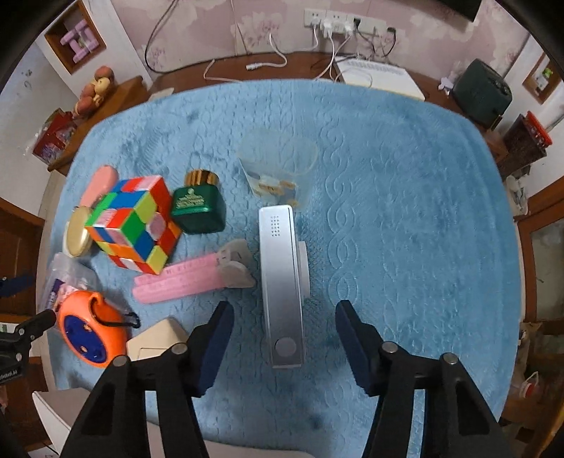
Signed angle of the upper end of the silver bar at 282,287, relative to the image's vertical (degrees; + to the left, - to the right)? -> 4
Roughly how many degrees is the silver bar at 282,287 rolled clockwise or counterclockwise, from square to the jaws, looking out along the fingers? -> 4 degrees CCW
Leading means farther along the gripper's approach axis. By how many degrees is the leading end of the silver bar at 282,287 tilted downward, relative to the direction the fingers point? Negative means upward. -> -64
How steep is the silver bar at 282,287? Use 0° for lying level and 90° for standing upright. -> 1 degree
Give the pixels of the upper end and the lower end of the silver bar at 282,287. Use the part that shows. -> 277,205 and 287,369
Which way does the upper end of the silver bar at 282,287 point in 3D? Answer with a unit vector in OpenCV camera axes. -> [-0.06, -0.96, 0.29]
